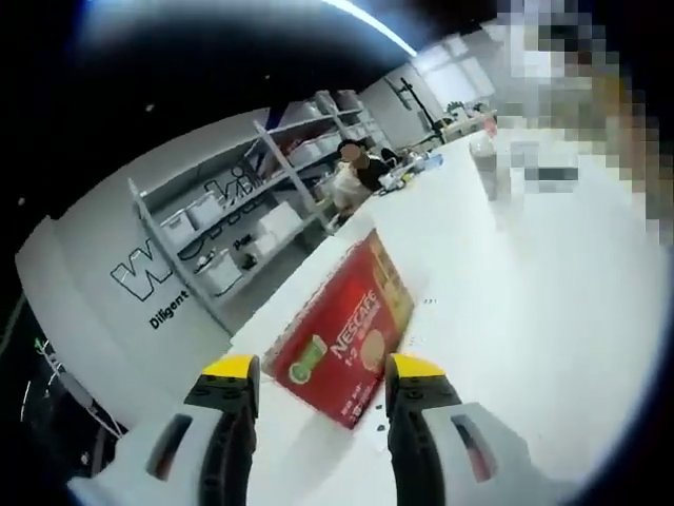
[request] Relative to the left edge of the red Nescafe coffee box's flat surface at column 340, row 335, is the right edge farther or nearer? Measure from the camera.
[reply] farther
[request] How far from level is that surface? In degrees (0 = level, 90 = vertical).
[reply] 89°
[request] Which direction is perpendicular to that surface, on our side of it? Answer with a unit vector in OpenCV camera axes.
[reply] [0.70, -0.16, -0.70]
